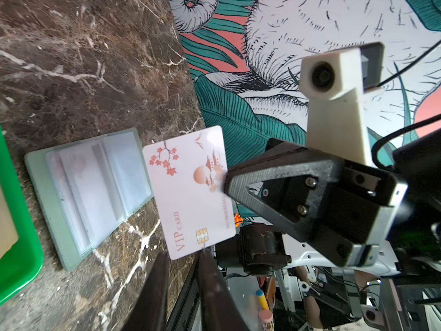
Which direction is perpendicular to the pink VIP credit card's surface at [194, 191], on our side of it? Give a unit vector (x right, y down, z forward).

(0.37, 0.26, -0.89)

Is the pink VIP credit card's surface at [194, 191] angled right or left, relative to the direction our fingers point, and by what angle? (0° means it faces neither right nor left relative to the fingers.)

right by 11°

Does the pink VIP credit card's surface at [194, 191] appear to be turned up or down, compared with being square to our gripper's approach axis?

up

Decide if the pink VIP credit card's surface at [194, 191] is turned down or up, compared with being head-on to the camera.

down

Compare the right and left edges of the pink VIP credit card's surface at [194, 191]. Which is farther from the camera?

right

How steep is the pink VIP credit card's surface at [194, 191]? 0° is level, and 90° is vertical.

57°

